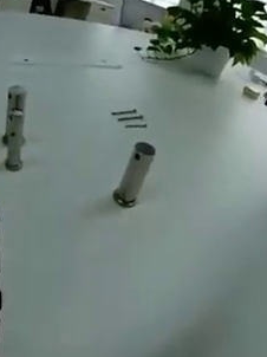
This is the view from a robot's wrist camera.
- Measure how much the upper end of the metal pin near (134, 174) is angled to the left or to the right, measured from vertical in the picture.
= 23° to the right
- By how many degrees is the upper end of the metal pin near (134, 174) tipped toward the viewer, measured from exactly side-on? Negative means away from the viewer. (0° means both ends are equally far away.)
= 37
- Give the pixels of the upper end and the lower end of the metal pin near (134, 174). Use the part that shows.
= (147, 143) and (121, 205)
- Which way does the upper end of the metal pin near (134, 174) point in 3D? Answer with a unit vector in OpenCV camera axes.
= (0.31, -0.74, -0.60)
